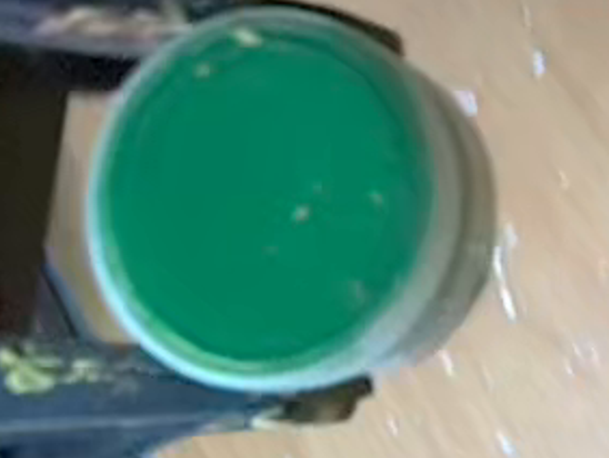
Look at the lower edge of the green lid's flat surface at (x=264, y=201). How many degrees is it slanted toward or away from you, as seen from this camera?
Toward by 1°.
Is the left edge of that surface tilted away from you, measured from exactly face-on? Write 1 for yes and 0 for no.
1
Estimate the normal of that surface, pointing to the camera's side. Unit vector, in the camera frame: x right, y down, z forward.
[-0.22, 0.00, -0.98]
